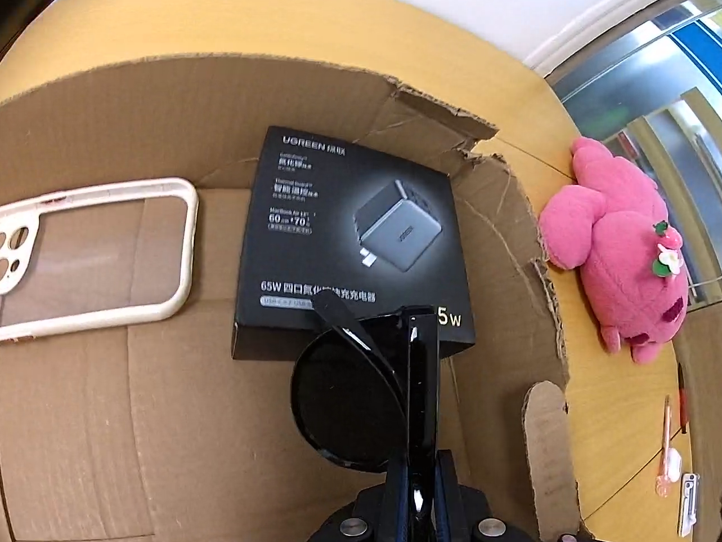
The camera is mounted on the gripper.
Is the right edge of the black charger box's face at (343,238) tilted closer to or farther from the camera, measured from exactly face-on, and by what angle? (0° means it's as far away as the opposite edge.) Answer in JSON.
{"direction": "farther", "degrees": 24}
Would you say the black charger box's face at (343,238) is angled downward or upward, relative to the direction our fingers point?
Up
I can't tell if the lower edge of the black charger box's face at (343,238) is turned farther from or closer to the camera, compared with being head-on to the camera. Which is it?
Closer
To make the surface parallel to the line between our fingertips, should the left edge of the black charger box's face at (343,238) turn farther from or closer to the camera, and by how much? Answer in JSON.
{"turn": "farther", "degrees": 31}
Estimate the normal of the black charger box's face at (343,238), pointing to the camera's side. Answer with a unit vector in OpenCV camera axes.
(0.39, -0.42, -0.82)
